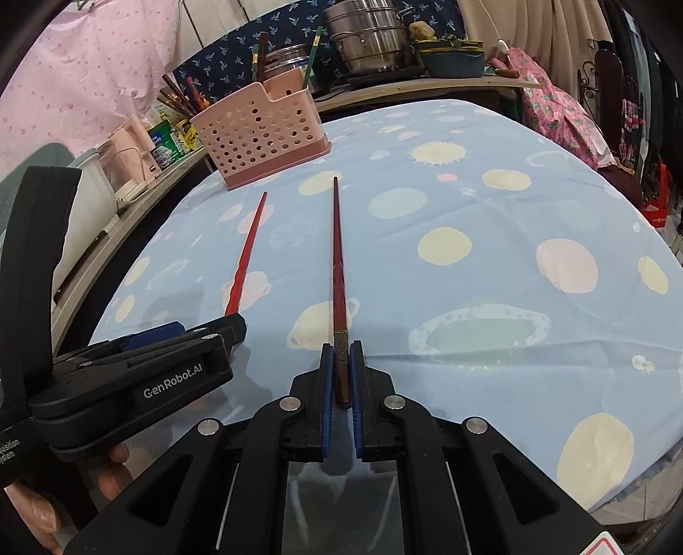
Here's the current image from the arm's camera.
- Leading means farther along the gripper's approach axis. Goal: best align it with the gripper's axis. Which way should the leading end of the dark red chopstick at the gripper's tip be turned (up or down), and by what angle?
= turn it down by 30 degrees
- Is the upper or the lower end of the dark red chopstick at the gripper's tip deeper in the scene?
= the upper end
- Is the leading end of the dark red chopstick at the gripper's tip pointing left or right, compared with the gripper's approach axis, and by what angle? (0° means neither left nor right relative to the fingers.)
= left by 2 degrees
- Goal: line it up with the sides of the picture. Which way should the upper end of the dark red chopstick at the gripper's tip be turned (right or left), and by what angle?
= turn it right by 2 degrees
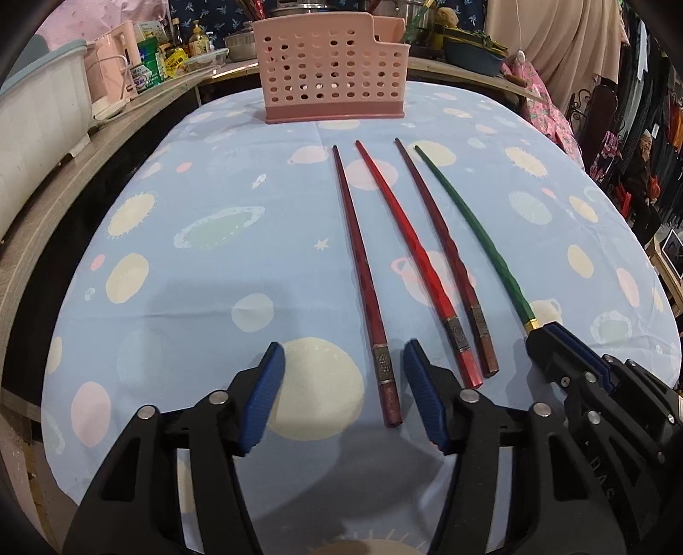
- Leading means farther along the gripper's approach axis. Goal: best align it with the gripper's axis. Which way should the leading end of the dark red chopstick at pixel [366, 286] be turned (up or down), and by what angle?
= turn it down by 39 degrees
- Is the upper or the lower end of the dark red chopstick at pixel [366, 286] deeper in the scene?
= the upper end
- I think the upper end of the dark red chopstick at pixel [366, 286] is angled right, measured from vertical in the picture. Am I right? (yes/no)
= no
